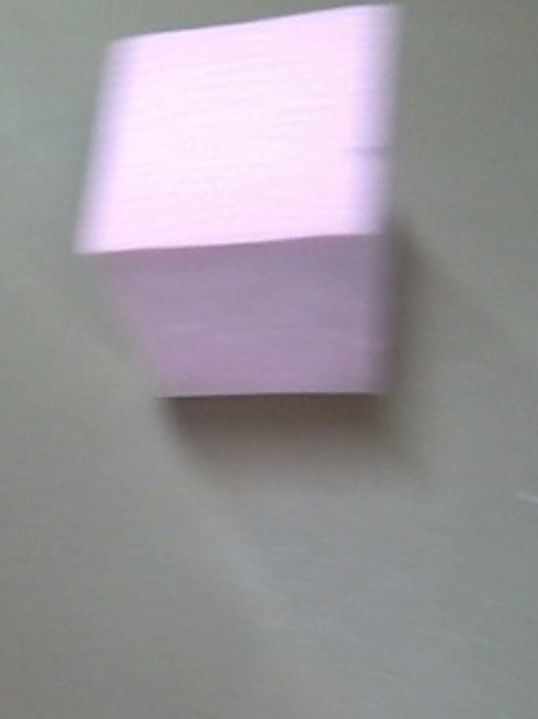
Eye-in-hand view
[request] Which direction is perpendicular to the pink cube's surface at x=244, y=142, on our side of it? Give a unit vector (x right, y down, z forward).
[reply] x=-0.16, y=-0.51, z=-0.84
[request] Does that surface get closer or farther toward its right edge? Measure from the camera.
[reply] closer
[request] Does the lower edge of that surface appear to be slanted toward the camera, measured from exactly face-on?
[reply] yes
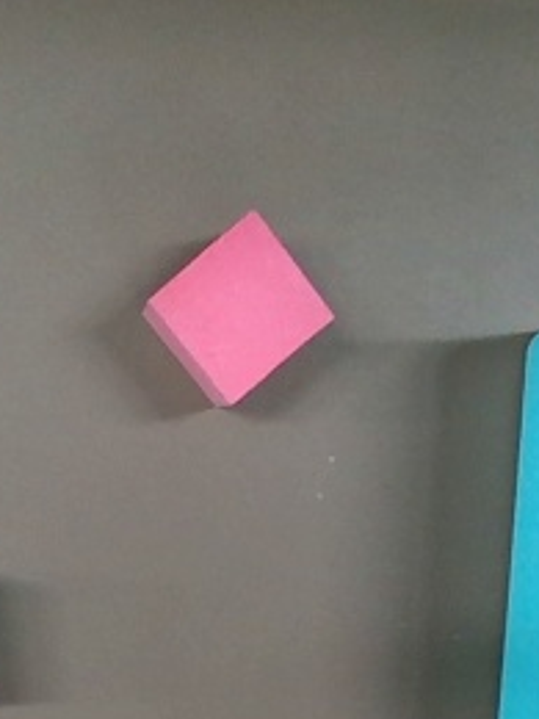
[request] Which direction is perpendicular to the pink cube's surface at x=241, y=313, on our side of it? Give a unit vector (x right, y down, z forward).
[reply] x=0.14, y=-0.05, z=-0.99
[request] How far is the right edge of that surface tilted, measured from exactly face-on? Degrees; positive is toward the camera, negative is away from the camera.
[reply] -6
